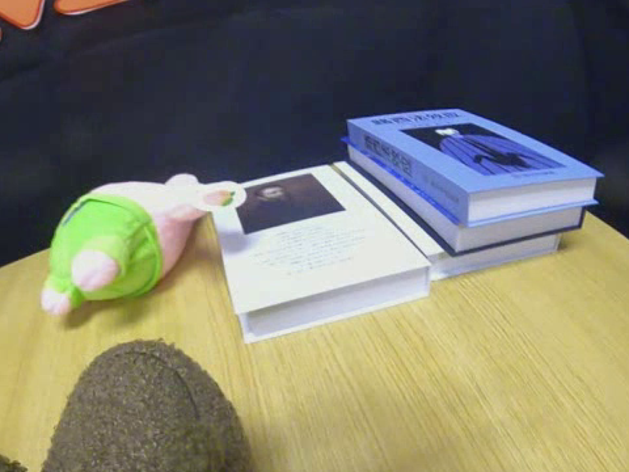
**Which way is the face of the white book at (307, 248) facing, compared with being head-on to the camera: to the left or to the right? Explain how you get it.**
Normal (right, down, forward): (-0.15, -0.83, -0.54)
Result: left

